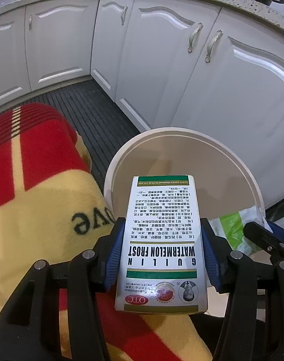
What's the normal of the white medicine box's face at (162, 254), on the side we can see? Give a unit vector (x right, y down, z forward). x=-0.09, y=-0.67, z=-0.74
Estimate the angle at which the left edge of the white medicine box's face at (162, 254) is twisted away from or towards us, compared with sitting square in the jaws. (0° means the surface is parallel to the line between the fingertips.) 1° away from us
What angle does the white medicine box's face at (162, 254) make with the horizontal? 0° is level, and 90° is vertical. 19°
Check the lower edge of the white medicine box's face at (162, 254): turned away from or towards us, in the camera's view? towards us
